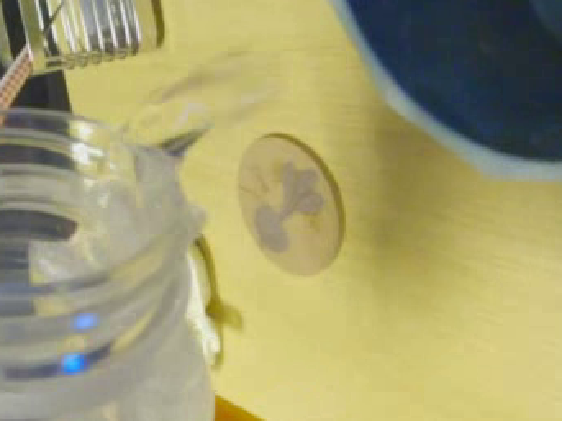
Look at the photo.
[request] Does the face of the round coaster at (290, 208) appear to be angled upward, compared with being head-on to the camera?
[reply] nope
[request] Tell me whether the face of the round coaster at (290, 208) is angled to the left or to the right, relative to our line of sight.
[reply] left
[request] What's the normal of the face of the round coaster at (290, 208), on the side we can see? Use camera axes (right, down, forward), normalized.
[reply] x=-0.78, y=0.26, z=-0.57
